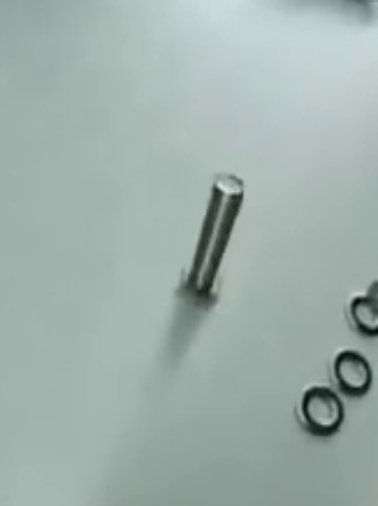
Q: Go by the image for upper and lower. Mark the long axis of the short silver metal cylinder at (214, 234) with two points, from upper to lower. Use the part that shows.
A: (232, 175) and (195, 295)
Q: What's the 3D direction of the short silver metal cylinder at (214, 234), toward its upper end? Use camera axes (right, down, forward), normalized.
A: [0.15, -0.57, -0.81]
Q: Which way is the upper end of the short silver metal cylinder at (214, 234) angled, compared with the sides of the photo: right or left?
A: Right.
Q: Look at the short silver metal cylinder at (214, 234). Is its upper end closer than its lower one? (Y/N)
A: Y
